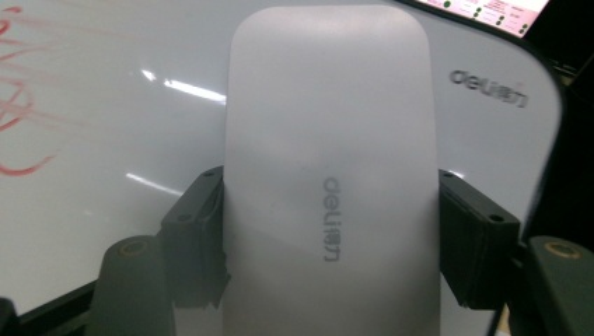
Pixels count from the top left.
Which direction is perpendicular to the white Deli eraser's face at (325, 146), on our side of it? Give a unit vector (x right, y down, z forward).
x=-0.02, y=-0.12, z=-0.99
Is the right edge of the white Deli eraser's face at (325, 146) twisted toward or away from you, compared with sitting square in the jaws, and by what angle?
Toward by 2 degrees.
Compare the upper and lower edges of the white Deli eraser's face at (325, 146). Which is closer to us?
Lower.
